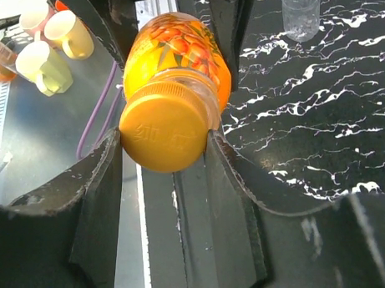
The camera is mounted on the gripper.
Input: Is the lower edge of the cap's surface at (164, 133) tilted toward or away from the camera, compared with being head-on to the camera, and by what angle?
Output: away by 24°
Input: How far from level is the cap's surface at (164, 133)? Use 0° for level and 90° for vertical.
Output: 48°
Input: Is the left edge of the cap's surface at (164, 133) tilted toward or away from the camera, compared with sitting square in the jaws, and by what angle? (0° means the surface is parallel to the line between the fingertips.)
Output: away by 4°
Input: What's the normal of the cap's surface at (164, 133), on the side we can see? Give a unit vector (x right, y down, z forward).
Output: x=-0.01, y=0.43, z=-0.90
